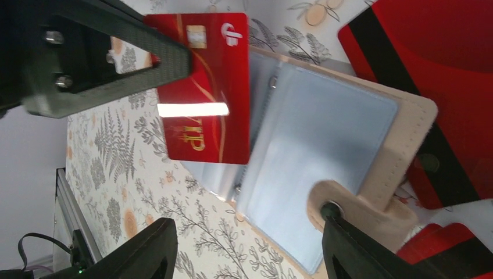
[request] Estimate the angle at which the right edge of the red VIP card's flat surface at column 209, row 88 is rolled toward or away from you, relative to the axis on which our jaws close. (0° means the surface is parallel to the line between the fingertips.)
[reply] Toward me by 6 degrees
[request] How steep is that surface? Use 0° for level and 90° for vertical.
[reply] 42 degrees
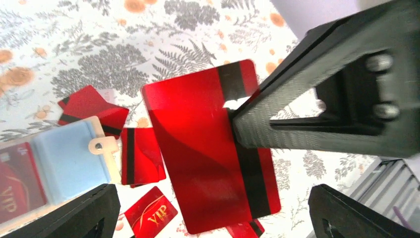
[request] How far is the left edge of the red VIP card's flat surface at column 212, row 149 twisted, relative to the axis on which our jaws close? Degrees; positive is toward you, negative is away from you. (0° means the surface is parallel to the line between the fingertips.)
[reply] 5
